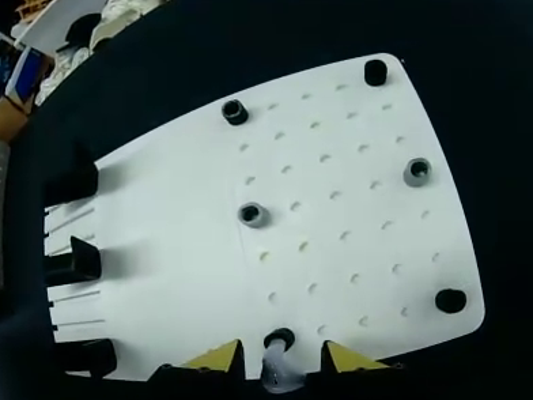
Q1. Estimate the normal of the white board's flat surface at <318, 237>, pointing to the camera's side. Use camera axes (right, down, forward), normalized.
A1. [-0.30, -0.24, -0.92]

